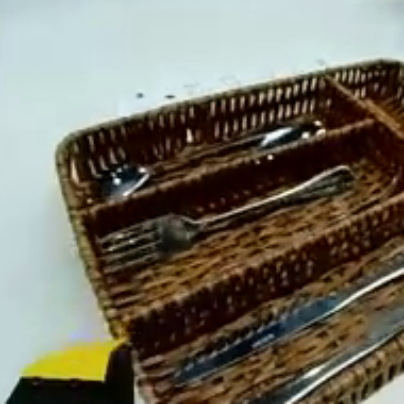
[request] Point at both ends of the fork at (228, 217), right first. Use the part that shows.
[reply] (353, 176) and (104, 256)
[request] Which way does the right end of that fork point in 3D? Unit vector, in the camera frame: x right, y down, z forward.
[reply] x=0.92, y=-0.27, z=0.29
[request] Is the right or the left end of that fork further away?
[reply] right
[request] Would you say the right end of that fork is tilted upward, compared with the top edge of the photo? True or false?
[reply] true
